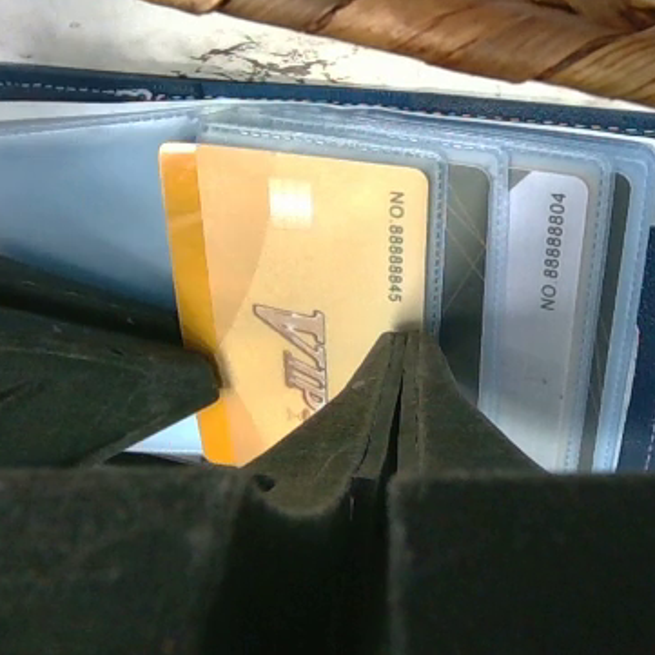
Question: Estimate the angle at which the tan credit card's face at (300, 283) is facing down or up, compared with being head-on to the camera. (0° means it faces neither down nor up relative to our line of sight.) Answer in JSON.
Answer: {"direction": "down", "degrees": 33}

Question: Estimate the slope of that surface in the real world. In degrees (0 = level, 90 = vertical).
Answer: 4°

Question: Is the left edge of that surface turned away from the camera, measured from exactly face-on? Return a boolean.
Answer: True

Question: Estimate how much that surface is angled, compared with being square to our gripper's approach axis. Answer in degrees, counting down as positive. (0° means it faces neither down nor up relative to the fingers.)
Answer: -21

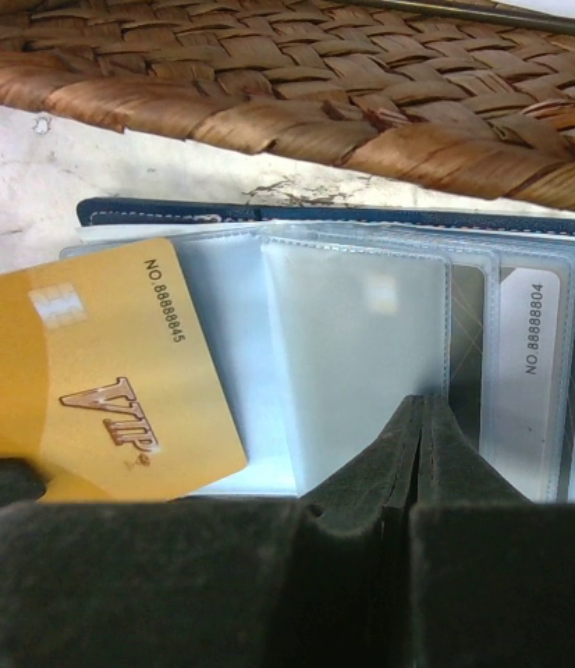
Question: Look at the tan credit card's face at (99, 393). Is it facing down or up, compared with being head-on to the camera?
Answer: Down

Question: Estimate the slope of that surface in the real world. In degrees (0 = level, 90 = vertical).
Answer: 56°

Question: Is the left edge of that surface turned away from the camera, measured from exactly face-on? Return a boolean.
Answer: False

